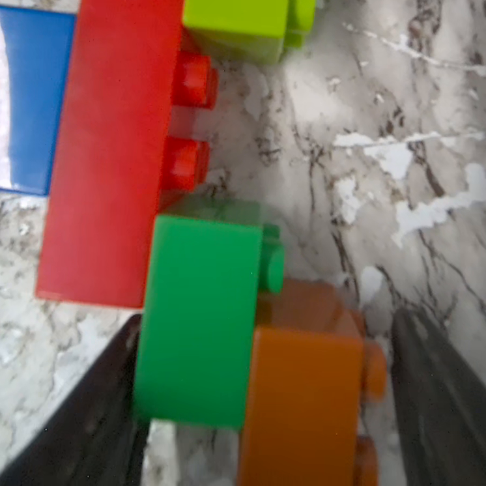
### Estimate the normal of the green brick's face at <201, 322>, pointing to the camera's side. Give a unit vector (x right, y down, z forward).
(-0.04, 0.19, -0.98)

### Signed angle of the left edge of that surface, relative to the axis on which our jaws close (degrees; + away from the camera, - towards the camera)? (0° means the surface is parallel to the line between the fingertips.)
0

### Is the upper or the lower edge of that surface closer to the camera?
Upper

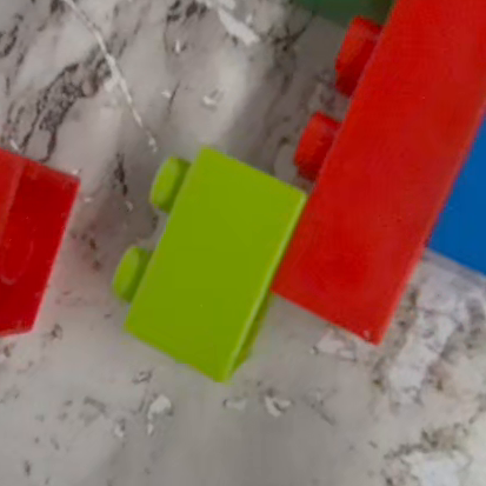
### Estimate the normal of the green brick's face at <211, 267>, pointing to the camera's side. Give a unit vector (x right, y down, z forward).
(-0.12, 0.00, -0.99)

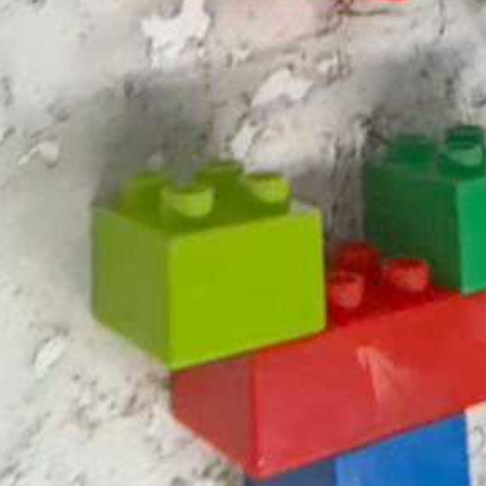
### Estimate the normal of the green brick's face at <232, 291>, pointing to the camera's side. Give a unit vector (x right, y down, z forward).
(0.49, 0.17, -0.85)

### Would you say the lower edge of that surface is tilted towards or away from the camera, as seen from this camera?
Away

